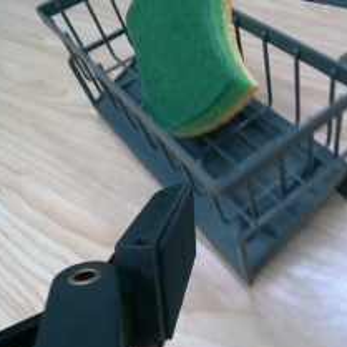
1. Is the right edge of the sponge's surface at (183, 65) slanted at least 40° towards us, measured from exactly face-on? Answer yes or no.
Yes.
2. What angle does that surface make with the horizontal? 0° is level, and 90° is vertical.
49°.
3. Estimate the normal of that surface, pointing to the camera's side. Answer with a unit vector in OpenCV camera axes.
[-0.77, 0.07, -0.64]
